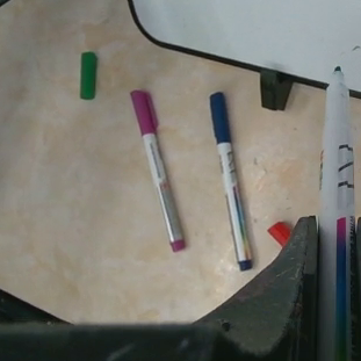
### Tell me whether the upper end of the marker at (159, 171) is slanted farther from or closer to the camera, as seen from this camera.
Farther from the camera.

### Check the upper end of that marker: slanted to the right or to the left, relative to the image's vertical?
To the left.

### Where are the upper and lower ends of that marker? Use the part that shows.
(138, 90) and (179, 250)

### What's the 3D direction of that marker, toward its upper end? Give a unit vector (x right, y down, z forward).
(-0.24, -0.93, 0.27)

